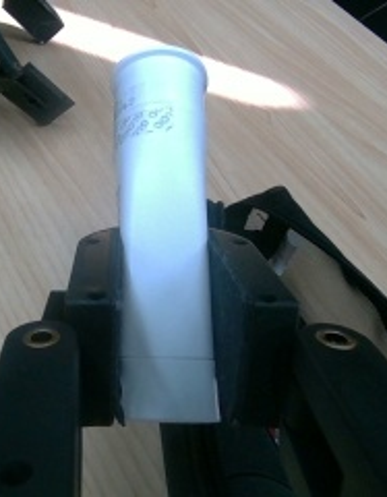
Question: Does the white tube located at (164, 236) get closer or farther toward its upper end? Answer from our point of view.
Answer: farther

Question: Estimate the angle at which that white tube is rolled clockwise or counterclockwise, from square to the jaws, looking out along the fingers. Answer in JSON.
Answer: {"direction": "CCW", "degrees": 1}

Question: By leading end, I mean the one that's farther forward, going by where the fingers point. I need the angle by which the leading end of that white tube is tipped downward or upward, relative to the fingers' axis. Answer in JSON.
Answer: {"direction": "up", "degrees": 55}

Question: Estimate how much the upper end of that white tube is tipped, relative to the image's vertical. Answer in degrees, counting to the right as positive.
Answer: -2

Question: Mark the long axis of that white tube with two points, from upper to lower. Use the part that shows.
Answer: (157, 48) and (171, 421)

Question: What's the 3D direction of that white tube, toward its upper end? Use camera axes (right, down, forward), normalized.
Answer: (-0.06, -0.95, 0.30)

